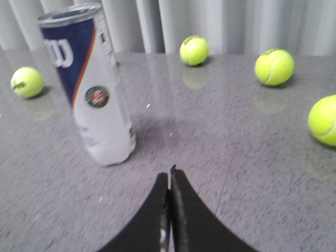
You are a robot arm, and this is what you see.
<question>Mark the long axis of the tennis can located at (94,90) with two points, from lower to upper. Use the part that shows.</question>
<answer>(119,163) and (65,7)</answer>
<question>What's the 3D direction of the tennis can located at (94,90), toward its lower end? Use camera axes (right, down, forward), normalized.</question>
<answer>(0.12, 0.77, 0.63)</answer>
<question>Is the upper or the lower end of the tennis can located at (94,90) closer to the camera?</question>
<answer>Upper.</answer>
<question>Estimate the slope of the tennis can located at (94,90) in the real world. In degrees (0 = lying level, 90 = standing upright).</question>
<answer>86 degrees.</answer>
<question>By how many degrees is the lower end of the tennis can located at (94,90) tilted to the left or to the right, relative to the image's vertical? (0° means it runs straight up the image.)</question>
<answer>Right by 19 degrees.</answer>
